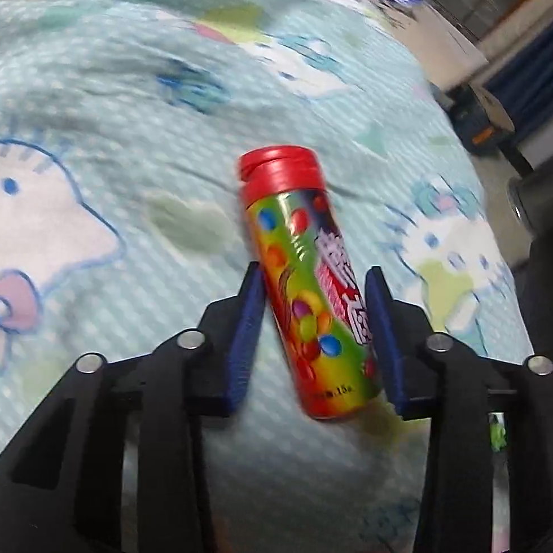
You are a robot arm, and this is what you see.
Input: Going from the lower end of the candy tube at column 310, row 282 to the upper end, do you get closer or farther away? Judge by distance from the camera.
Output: farther away
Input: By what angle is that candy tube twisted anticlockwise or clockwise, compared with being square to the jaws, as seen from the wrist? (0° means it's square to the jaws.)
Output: 20 deg anticlockwise
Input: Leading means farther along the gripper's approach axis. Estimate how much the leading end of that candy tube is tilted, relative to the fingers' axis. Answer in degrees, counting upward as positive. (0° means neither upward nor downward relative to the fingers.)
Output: 51
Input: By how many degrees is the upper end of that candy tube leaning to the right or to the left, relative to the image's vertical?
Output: 16 deg to the left
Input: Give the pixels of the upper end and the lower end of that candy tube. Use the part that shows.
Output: column 273, row 145 and column 350, row 416
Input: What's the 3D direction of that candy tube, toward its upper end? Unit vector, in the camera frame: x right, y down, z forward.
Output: x=-0.24, y=-0.96, z=0.18
